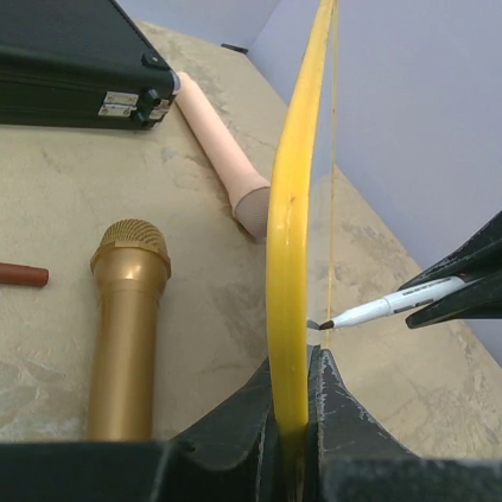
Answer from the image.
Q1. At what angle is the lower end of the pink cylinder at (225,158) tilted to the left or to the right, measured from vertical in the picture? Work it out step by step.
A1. Ends: lower (269,235); upper (176,72)
Result: 30 degrees to the right.

